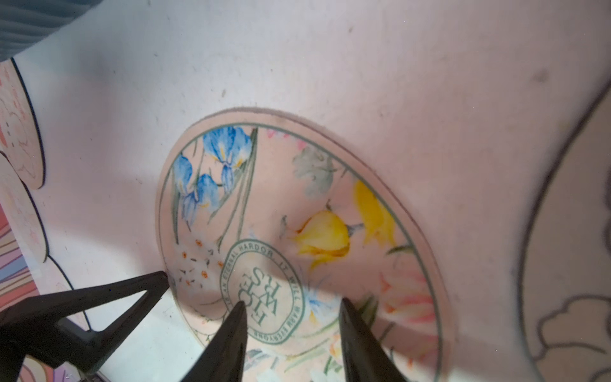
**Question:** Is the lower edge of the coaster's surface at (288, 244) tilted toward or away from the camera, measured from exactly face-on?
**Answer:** away

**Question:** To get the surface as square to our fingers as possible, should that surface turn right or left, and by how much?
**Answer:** turn it right by 28 degrees

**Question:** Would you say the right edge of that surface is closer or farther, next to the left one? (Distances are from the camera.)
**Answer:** closer

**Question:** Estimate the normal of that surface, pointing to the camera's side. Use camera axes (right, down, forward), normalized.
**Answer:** (-0.43, 0.25, -0.87)

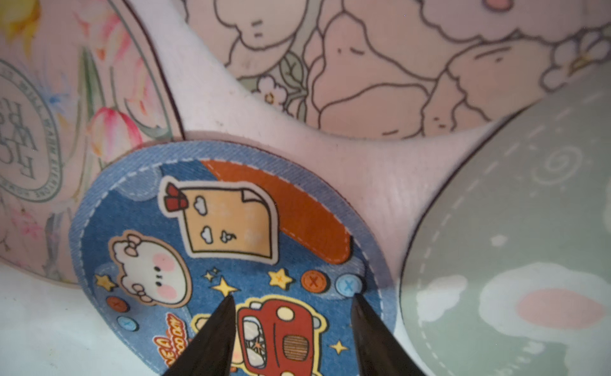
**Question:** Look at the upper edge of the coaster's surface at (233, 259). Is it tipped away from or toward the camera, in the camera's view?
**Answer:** toward

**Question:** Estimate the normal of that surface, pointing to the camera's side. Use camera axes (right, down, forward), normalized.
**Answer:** (-0.09, 0.37, -0.92)

